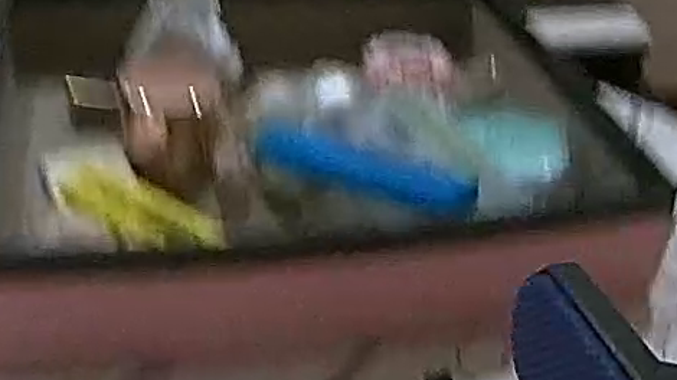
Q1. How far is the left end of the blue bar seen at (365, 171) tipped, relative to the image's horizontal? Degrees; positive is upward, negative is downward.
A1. 16

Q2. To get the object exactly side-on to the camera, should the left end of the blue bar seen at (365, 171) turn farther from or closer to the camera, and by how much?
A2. turn it 36° closer to the camera

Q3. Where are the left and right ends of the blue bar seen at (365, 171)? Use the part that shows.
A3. (253, 139) and (476, 202)

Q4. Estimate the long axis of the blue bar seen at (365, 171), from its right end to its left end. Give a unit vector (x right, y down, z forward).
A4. (-0.77, -0.24, 0.59)

